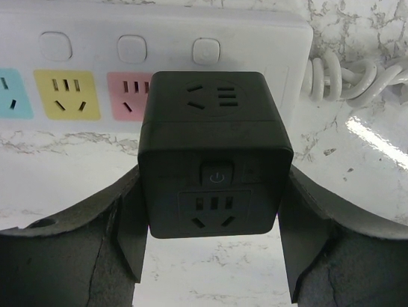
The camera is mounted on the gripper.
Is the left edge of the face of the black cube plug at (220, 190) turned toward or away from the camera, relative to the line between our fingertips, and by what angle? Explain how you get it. Normal (right, down, forward): x=0.03, y=0.65, z=-0.76
Line between the fingertips: x=1.00, y=0.00, z=-0.06
Result: Toward the camera by 4 deg
